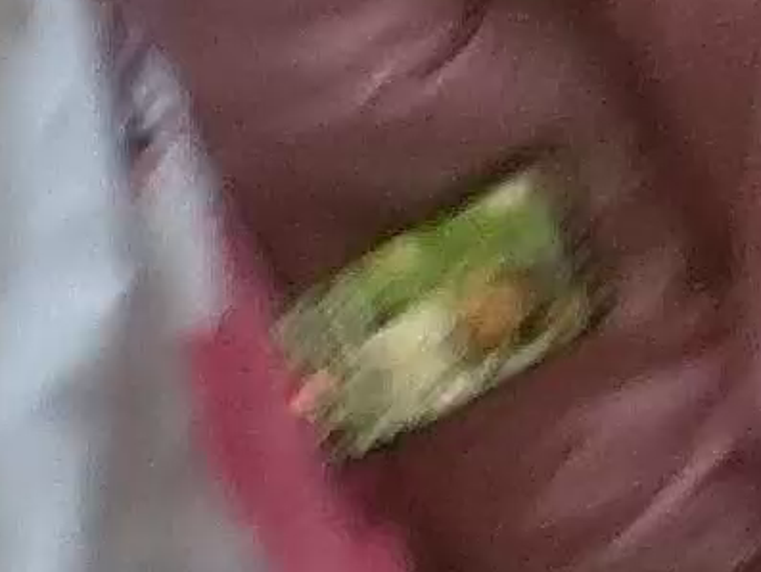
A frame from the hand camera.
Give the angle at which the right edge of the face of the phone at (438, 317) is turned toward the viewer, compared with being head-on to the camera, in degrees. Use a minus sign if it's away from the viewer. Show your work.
Normal (right, down, forward): (0.25, 0.05, -0.97)
Result: -17
